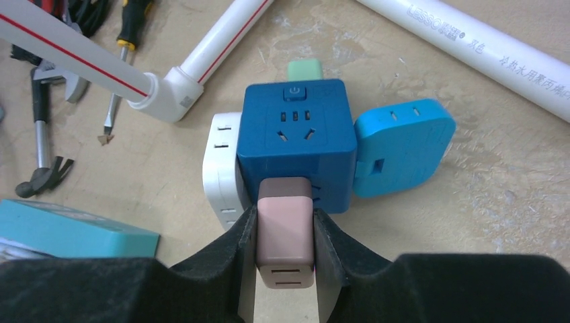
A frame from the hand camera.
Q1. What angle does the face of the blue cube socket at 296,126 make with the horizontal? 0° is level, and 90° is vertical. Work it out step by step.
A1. Normal (right, down, forward): x=-0.10, y=-0.60, z=-0.79
Up: x=-0.33, y=-0.23, z=-0.92
Result: 26°

